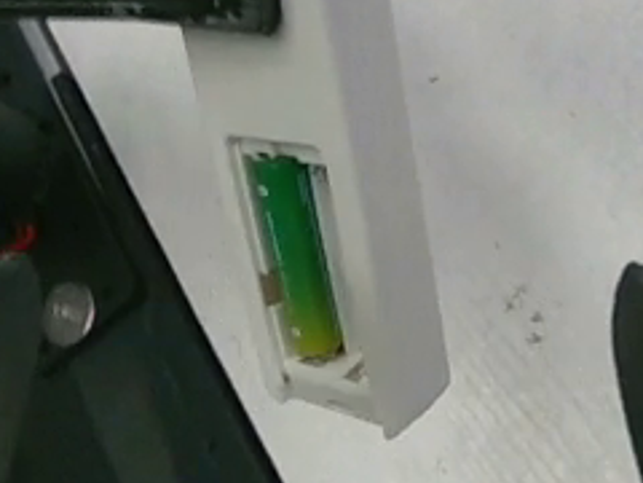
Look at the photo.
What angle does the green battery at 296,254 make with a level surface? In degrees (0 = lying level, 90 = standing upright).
40°
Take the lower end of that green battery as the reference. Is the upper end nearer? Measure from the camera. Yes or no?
yes
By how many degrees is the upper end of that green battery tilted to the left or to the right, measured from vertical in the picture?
to the left by 12°
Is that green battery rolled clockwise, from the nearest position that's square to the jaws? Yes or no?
no
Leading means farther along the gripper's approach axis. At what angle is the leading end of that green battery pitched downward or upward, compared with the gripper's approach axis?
upward by 61°
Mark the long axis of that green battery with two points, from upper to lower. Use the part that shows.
273,151 and 318,359
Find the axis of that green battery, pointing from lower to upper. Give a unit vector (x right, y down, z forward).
[-0.18, -0.88, -0.43]
